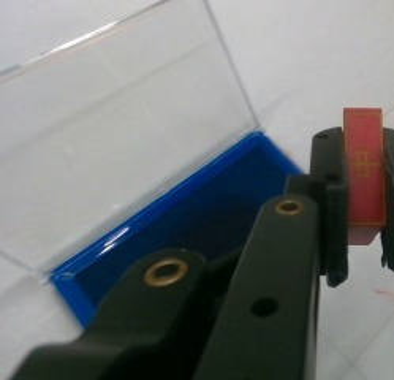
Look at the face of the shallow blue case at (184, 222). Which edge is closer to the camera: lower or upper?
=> the lower edge
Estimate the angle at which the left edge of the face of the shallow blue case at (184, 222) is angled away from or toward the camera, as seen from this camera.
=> away from the camera by 17 degrees
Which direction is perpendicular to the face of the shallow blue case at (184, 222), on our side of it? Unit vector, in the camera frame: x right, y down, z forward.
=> x=-0.24, y=-0.42, z=-0.87
